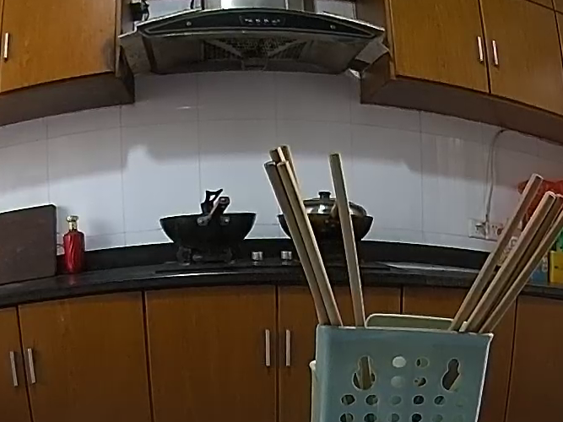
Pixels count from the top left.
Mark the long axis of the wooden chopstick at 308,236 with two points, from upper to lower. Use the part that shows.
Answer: 276,148 and 336,326
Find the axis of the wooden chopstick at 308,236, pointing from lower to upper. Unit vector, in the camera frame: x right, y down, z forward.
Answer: [-0.30, -0.91, -0.29]
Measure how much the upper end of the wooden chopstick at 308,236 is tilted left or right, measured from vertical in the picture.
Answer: Left by 18°.
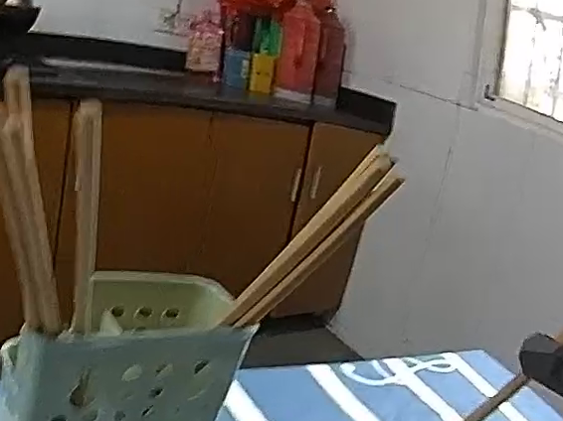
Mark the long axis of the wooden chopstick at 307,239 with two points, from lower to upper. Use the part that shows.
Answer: 224,323 and 386,152
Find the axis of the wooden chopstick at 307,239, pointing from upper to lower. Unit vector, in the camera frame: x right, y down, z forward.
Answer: [-0.68, 0.71, 0.16]
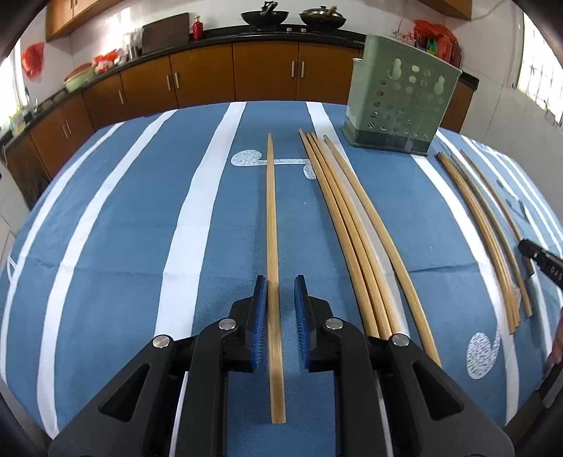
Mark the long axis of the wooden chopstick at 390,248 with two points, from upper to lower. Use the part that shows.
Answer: 324,136 and 435,368
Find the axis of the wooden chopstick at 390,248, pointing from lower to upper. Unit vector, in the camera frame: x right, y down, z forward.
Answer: [-0.16, -0.77, 0.62]
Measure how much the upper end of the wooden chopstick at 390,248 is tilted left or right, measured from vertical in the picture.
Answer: Left by 26°.
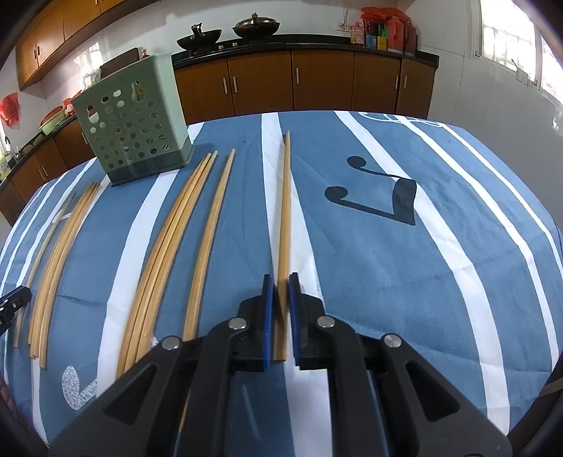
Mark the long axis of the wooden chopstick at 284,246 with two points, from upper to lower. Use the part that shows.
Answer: 288,130 and 280,360
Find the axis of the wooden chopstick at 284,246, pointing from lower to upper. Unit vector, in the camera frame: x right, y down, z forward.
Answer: [0.04, -0.74, 0.67]
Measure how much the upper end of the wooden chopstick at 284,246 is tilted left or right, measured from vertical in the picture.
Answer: Right by 2°.
